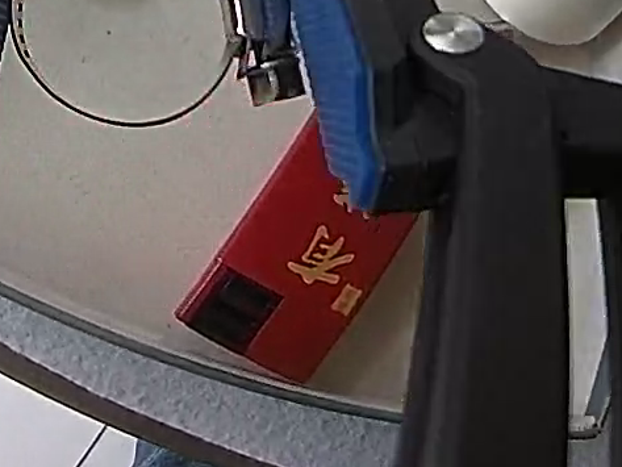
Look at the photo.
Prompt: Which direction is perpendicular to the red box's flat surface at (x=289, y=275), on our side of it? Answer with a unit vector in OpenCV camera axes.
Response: [0.15, 0.04, -0.99]

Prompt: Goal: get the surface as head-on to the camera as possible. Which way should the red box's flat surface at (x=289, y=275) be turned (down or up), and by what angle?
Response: Turn it up by 5 degrees

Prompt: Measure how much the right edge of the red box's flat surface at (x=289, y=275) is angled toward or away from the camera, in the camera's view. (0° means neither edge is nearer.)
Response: Away from the camera by 7 degrees

